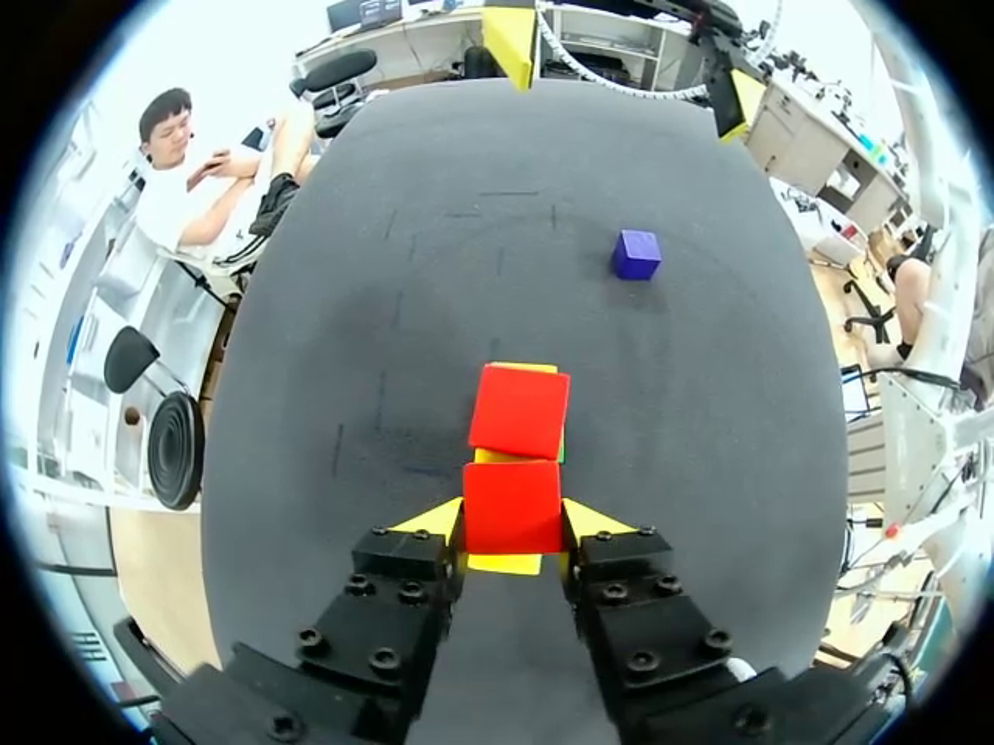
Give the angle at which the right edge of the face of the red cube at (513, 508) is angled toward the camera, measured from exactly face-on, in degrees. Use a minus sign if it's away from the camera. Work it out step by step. Normal (right, down, forward): x=-0.10, y=-0.31, z=-0.94
Result: 3
